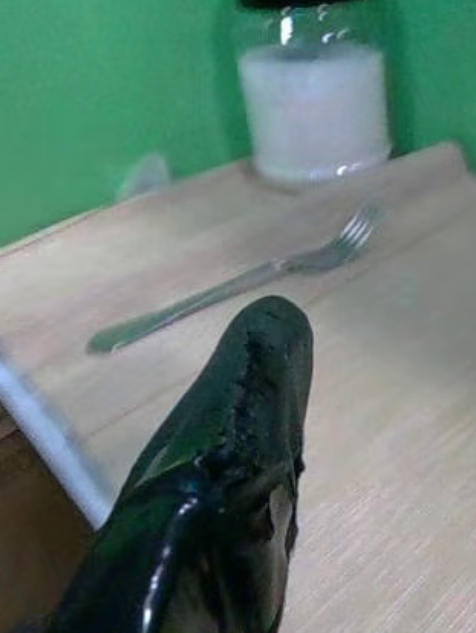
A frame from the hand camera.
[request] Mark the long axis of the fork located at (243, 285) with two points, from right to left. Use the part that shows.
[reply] (387, 229) and (85, 346)
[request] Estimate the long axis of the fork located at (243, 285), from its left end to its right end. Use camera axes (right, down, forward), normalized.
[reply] (0.91, -0.37, 0.19)
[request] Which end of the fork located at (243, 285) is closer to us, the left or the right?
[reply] The left end.
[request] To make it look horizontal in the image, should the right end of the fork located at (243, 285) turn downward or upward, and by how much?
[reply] Turn it 21° downward.
